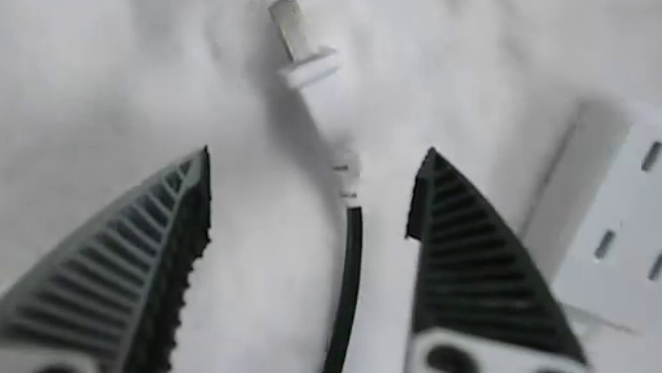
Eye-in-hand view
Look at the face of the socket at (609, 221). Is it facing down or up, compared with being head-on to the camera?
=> Down.
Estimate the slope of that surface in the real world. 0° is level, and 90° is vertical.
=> 0°.
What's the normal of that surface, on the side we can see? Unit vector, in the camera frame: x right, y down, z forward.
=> x=-0.02, y=0.28, z=-0.96
